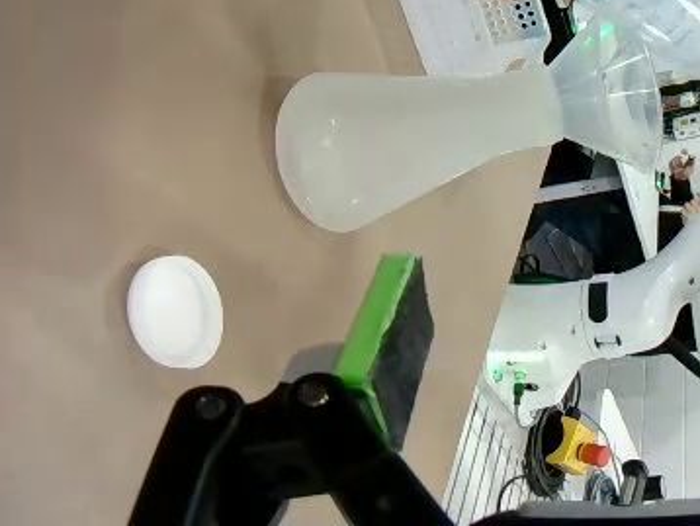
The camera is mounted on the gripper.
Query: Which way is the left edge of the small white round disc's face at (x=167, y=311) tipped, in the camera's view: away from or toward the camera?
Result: toward
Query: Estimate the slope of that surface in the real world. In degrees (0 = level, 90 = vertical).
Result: 1 degree
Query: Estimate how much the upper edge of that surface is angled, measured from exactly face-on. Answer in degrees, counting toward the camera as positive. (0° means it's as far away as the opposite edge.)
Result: -4
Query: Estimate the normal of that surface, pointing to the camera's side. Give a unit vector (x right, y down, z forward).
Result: (0.81, -0.12, -0.58)
